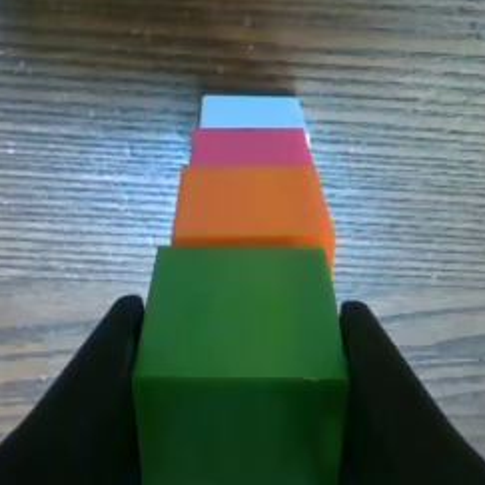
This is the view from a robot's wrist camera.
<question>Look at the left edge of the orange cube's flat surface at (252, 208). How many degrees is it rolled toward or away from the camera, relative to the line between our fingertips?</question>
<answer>1 degree away</answer>
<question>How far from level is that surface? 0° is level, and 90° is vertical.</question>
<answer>87 degrees</answer>
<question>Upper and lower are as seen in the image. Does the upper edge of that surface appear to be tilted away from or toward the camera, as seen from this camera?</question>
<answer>Away</answer>
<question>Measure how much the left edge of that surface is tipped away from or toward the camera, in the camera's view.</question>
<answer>1 degree toward</answer>
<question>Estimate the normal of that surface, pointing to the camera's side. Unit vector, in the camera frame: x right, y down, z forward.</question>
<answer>[0.00, -0.83, -0.56]</answer>
